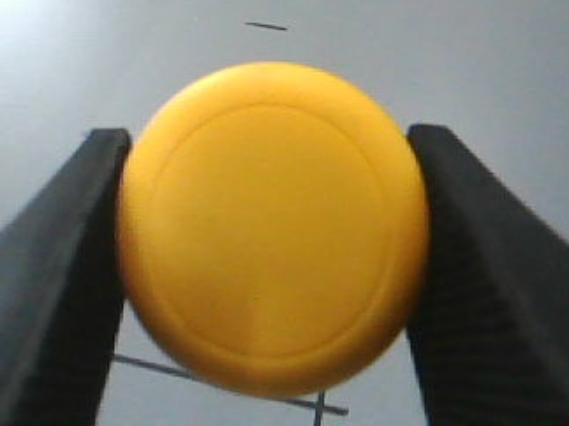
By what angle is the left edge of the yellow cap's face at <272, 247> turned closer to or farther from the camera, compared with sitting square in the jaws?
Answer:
farther from the camera by 2 degrees
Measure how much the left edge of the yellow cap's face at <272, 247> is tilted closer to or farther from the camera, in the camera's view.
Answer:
0 degrees
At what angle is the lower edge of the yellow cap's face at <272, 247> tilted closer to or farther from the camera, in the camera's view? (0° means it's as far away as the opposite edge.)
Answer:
farther from the camera by 3 degrees
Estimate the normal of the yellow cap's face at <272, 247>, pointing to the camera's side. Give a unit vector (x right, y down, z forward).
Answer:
x=0.02, y=0.02, z=-1.00
